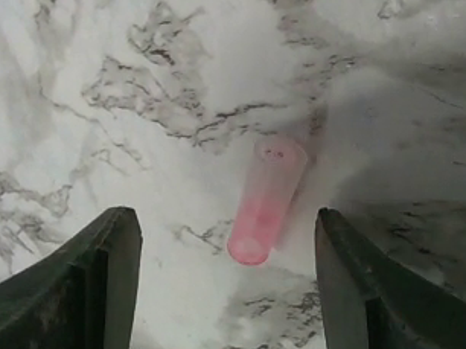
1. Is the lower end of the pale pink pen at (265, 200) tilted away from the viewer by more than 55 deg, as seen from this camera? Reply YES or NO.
NO
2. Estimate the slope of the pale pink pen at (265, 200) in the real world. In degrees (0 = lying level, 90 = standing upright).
8 deg
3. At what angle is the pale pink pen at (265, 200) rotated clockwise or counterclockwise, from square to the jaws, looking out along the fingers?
Clockwise by 16 deg
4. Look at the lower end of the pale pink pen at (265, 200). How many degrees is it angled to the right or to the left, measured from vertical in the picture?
To the left by 18 deg
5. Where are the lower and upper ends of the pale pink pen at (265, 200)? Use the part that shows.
(245, 264) and (286, 136)
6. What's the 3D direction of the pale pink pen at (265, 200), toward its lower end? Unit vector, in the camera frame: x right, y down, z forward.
x=-0.23, y=0.81, z=0.55
